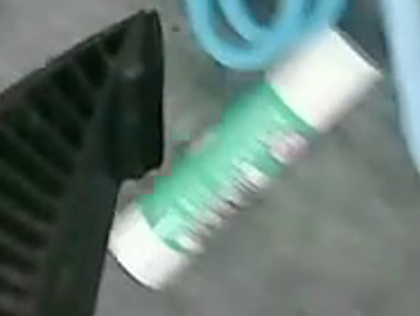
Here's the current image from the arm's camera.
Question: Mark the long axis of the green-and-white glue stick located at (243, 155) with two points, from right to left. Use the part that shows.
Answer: (356, 47) and (123, 269)

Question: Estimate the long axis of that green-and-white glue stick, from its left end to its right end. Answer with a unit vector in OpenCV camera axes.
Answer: [0.71, -0.65, -0.26]

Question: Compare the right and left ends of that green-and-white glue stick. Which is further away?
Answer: Left

